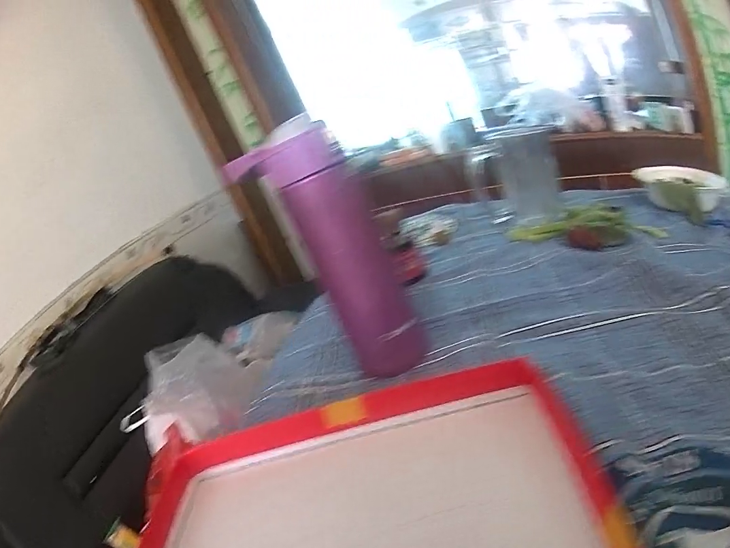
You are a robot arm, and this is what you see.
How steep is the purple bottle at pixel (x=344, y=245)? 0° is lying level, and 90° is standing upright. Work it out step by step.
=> Ends: lower (x=400, y=373); upper (x=286, y=122)
Axis, upper to lower (right, down, forward): (0.37, 0.88, 0.30)
Up: (-0.31, -0.90, -0.29)
Result: 86°
